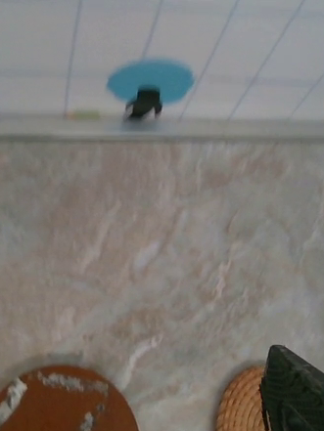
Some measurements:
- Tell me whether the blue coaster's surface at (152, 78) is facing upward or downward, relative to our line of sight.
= Downward
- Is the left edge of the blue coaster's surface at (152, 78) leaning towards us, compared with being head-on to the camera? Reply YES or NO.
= YES
